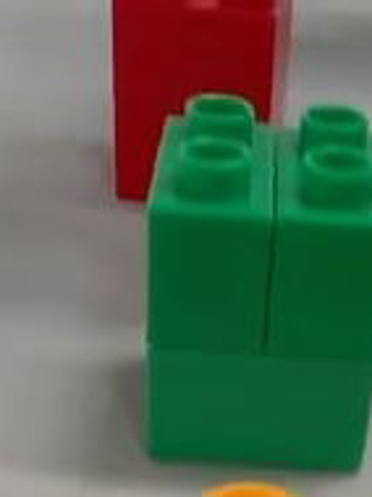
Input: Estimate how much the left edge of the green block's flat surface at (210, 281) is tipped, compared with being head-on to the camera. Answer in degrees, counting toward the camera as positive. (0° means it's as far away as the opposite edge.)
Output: -1
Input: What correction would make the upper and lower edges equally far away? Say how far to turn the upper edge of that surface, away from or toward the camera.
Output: Turn it 21 deg away from the camera
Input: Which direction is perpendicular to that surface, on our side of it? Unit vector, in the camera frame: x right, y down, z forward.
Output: x=-0.04, y=0.33, z=-0.94
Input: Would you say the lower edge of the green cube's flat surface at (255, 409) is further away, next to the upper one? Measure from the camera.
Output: Yes
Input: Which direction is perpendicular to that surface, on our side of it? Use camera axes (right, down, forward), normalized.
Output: x=-0.05, y=0.39, z=-0.92
